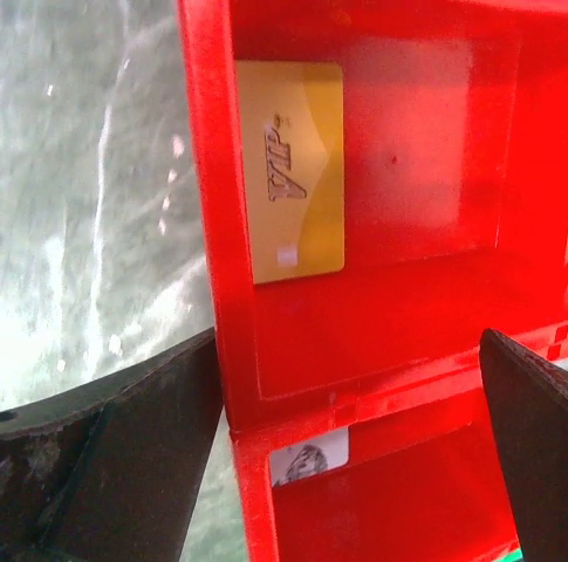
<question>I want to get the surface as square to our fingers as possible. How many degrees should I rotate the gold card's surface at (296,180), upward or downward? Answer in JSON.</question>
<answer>{"turn": "down", "degrees": 23}</answer>
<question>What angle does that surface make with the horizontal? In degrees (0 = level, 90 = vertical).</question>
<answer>3 deg.</answer>
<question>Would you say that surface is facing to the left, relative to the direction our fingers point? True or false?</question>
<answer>False.</answer>
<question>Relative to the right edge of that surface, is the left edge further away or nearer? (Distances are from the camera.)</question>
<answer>Nearer.</answer>
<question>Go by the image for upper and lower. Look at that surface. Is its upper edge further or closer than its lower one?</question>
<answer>Closer.</answer>
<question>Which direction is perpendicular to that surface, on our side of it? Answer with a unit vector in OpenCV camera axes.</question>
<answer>(0.31, 0.39, -0.87)</answer>
